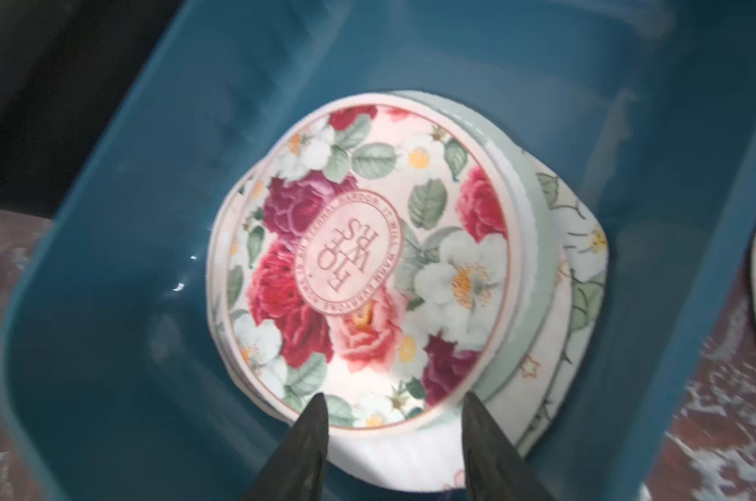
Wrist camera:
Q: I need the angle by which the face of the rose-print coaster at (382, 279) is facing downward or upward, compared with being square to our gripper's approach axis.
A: Upward by 38°.
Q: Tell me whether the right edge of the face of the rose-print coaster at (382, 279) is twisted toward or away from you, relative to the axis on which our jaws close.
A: Toward me.
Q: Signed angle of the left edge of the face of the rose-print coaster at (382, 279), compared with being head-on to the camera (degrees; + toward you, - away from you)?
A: -18
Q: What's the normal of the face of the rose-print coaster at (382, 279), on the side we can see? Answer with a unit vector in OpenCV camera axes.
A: x=-0.33, y=-0.18, z=-0.93
